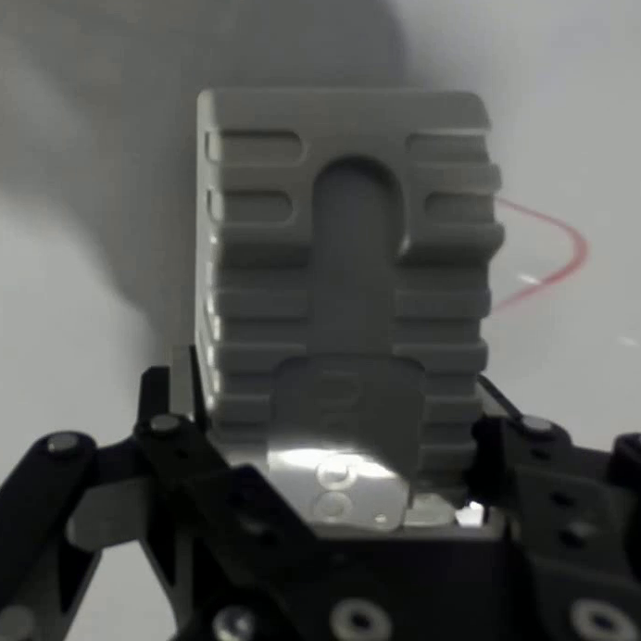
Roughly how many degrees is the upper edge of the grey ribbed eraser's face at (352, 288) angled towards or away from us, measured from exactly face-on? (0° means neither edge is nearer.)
5 degrees towards
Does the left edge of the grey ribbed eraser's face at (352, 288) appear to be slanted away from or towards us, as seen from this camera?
towards
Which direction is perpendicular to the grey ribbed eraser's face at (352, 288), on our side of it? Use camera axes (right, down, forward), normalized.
[0.24, 0.14, -0.96]
